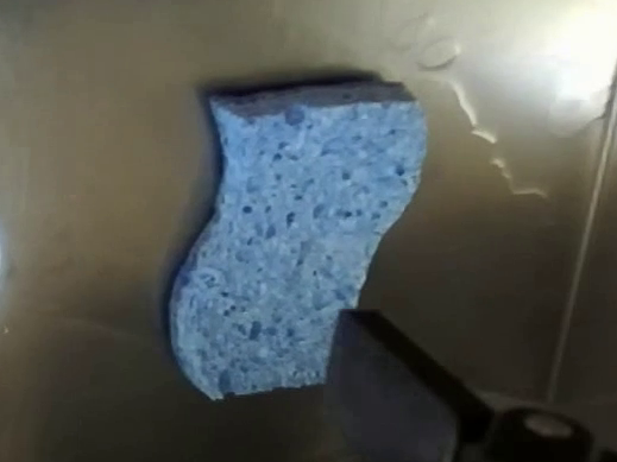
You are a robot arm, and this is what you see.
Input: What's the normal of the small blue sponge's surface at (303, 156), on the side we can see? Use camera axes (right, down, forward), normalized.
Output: (0.47, 0.47, -0.75)
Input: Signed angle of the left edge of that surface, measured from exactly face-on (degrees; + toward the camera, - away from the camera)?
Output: 31
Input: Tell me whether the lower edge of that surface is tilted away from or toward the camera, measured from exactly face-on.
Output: away
